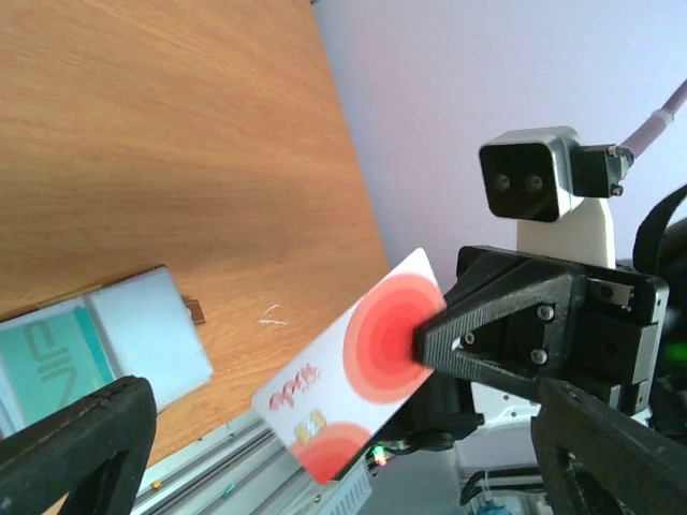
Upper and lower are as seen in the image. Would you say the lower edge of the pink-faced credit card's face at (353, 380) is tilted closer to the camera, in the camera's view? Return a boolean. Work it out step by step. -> Normal (right, down, forward): (0.53, 0.16, -0.83)
Result: false
